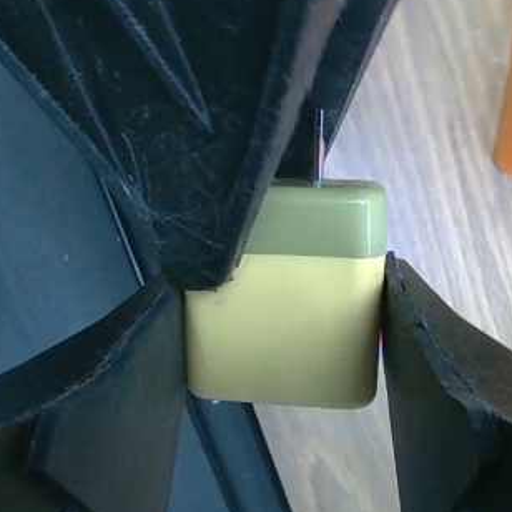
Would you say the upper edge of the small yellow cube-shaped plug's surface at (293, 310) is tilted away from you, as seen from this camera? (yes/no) no
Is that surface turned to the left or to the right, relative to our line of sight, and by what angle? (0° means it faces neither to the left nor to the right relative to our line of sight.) 8 degrees to the left
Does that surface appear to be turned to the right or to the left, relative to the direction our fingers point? to the left
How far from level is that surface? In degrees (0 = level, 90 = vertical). 23 degrees
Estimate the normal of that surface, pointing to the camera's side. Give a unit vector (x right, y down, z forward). x=-0.19, y=0.21, z=-0.96
